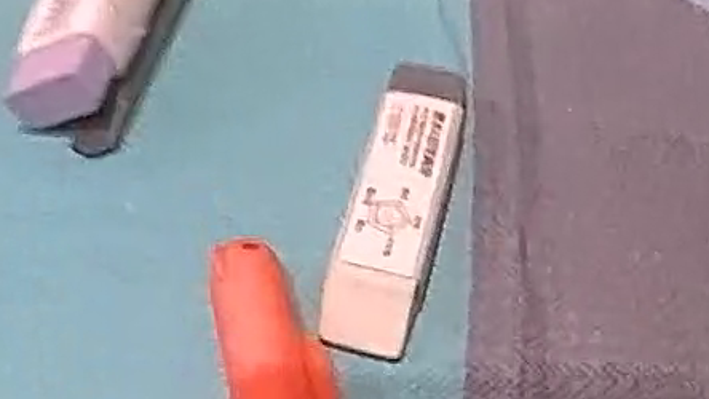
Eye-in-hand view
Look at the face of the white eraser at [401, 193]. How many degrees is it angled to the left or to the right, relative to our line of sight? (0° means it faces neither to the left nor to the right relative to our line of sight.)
3° right
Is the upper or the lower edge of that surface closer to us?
lower
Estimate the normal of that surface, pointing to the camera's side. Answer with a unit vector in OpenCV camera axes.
(0.00, -0.65, -0.76)
